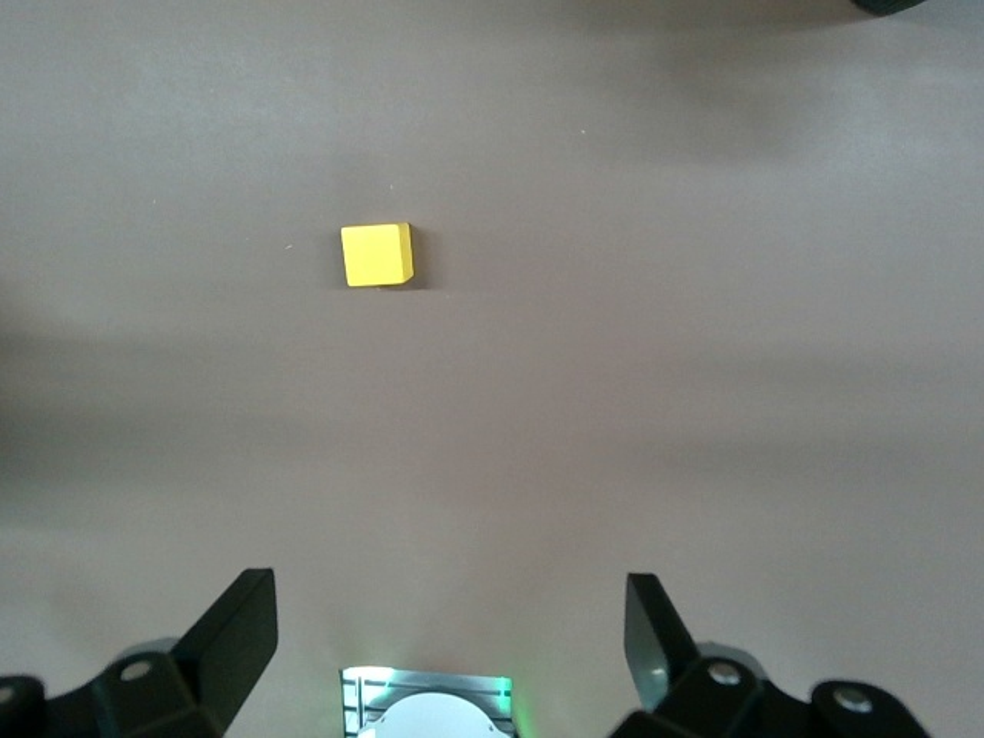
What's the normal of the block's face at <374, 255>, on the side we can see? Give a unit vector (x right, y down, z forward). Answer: x=-0.06, y=0.24, z=-0.97
